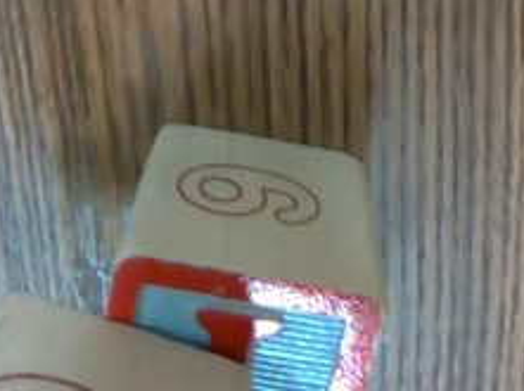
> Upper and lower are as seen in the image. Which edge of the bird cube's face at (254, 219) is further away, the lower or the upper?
Upper.
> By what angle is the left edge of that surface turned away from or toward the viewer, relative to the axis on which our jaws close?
10 deg toward.
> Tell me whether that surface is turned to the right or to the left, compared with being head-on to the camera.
Right.
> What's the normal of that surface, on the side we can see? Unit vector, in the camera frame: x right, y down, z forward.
(0.17, -0.82, -0.55)
